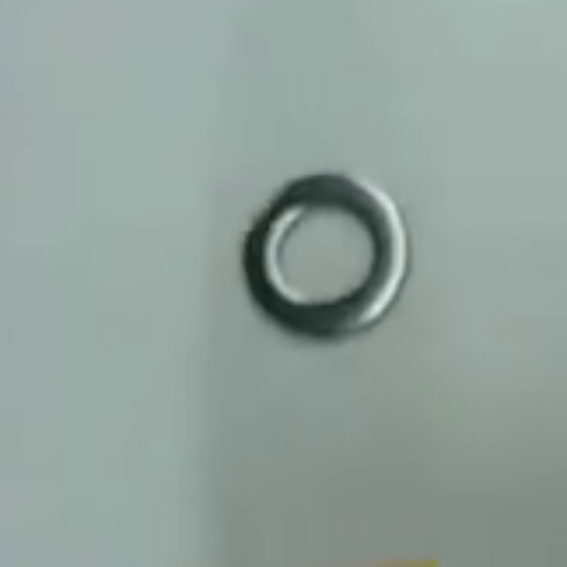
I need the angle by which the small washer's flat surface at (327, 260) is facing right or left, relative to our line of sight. 15 deg left
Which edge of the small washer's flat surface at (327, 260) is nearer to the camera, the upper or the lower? lower
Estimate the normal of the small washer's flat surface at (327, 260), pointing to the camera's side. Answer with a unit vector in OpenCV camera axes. (-0.29, -0.31, -0.91)
